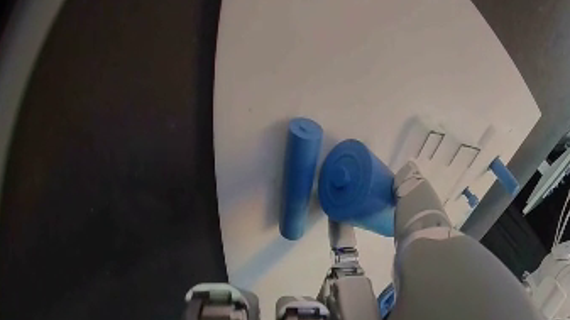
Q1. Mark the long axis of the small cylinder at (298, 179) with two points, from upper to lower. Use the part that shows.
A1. (306, 119) and (292, 240)

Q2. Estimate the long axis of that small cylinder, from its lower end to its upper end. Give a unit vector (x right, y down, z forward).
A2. [0.08, -0.83, -0.55]

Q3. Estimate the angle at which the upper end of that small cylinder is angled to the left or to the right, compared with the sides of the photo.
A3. 7 deg right.

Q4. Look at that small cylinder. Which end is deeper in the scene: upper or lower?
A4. Lower.

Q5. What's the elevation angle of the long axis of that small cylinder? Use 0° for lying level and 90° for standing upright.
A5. 0 deg.

